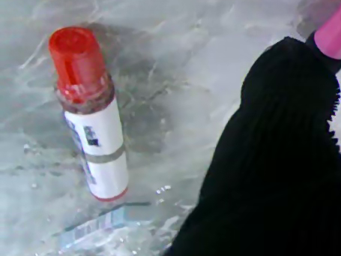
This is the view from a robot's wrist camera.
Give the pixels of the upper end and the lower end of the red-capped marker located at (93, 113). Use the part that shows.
(68, 26) and (117, 198)
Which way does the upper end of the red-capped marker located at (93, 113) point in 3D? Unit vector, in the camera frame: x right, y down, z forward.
x=-0.03, y=-0.44, z=-0.90
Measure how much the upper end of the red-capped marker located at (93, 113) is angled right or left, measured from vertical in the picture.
left by 16 degrees
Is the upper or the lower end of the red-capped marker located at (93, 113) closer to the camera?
the upper end
